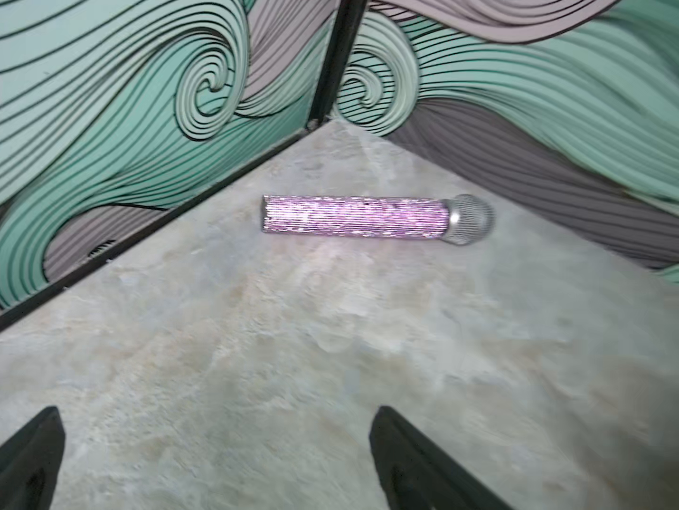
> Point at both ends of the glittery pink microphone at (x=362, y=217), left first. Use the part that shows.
(x=261, y=212) and (x=493, y=224)
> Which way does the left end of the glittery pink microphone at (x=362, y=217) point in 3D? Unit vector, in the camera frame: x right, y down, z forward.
x=-0.93, y=-0.04, z=-0.36
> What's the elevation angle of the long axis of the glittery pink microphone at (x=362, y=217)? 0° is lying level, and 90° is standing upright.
2 degrees
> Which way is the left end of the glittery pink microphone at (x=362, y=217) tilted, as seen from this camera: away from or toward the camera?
toward the camera
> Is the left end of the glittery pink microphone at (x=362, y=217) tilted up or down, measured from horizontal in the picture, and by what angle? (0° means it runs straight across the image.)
3 degrees up
